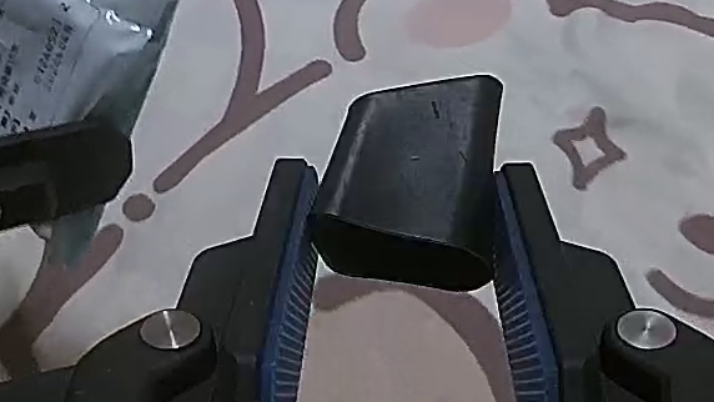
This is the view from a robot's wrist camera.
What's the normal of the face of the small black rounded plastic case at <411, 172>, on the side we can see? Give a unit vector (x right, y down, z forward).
(-0.11, -0.42, -0.90)

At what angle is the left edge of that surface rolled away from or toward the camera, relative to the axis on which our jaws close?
4° away.

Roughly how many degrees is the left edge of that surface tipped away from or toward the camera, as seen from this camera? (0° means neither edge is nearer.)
3° away.

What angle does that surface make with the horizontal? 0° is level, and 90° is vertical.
13°.

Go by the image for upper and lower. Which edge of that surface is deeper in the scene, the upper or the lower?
Upper.

